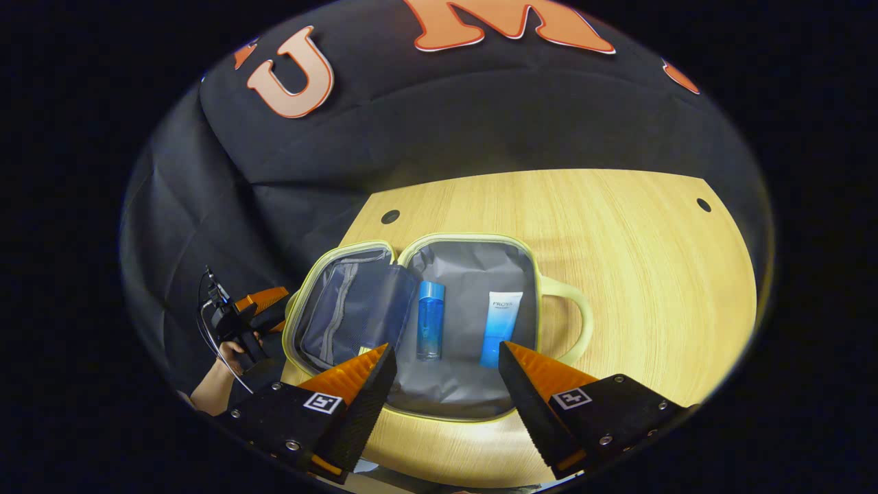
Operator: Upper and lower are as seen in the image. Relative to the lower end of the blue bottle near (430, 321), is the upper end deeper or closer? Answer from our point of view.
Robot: Deeper
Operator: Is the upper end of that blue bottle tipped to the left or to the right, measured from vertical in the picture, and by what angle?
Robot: Right by 3 deg
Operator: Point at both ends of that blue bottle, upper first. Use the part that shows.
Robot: (432, 281) and (428, 360)
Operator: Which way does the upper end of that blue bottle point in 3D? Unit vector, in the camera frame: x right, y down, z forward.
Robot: x=0.03, y=-0.79, z=0.61
